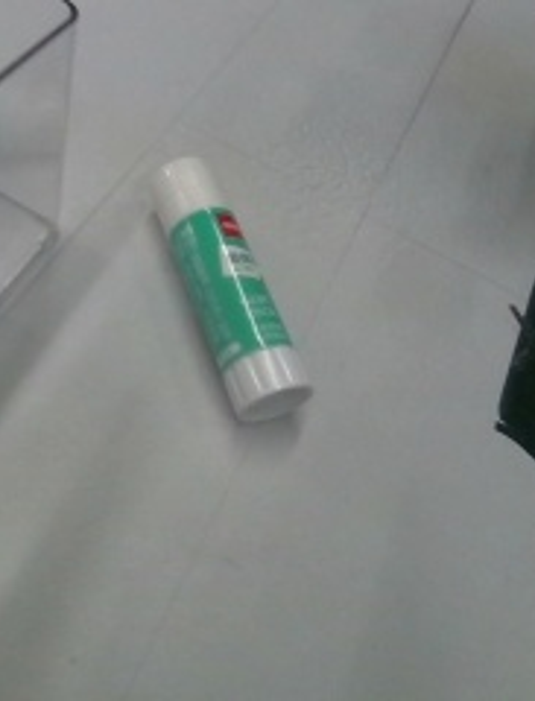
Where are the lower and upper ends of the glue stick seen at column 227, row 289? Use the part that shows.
column 280, row 414 and column 172, row 162

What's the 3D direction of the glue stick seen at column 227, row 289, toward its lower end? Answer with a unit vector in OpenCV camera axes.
x=0.37, y=0.84, z=-0.39

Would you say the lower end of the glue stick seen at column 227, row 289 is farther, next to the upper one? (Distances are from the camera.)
no

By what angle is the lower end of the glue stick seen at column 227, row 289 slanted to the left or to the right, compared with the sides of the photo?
23° to the right

